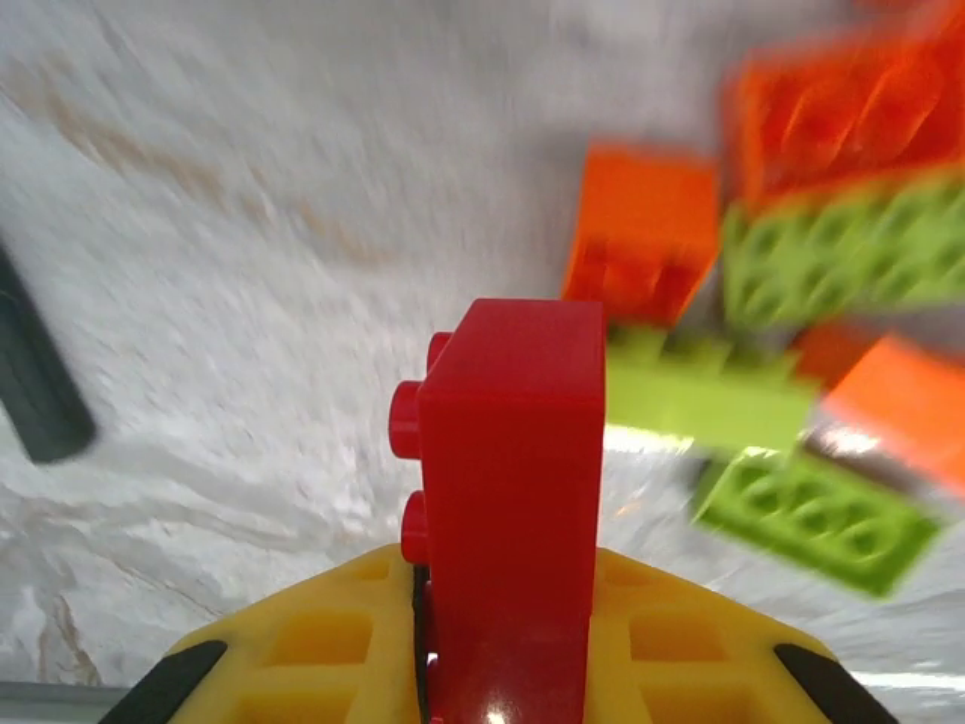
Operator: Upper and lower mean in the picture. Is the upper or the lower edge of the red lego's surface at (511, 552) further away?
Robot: Lower.
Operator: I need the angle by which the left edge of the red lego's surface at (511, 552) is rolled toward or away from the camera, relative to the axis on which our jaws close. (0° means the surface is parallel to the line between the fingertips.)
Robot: Away by 7 degrees.
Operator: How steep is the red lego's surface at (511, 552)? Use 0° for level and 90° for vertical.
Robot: 4 degrees.
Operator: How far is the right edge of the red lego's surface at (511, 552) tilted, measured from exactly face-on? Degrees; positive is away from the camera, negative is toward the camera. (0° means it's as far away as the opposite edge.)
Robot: -7
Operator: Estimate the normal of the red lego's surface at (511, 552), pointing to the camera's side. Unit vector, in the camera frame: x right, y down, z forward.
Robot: [-0.14, 0.37, -0.92]
